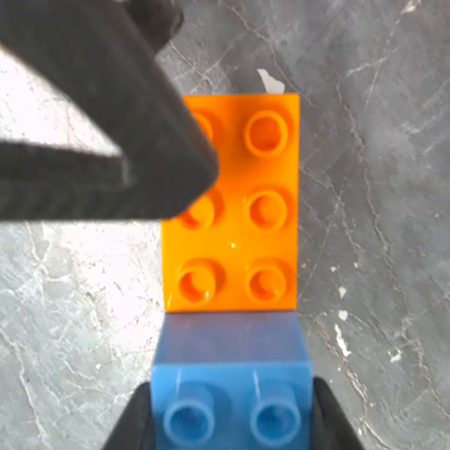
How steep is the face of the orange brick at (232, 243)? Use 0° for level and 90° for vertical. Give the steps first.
Normal (right, down, forward): [0.01, 0.28, -0.96]
Up: [0.00, 0.29, -0.96]
Result: 1°.
